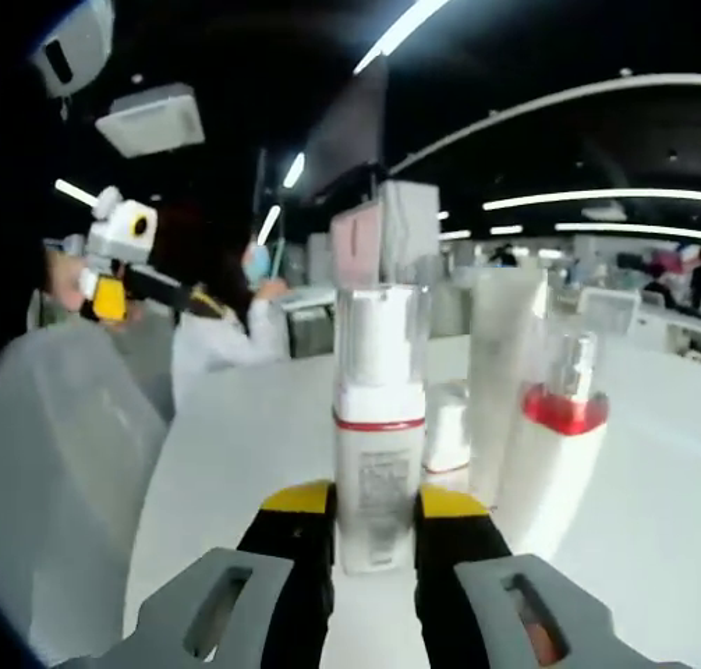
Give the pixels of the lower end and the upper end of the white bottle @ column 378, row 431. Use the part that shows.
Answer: column 378, row 574 and column 377, row 286
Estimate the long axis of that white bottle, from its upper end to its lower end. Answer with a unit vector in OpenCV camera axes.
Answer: x=0.01, y=0.99, z=0.10
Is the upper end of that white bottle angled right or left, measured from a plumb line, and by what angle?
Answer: 1 degree right.
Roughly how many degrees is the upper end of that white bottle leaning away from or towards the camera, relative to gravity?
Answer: 5 degrees away from the camera.
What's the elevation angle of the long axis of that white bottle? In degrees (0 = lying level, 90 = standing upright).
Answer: 85 degrees.
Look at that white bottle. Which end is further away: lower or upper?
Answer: The lower end.
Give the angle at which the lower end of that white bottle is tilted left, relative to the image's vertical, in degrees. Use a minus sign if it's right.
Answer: 0
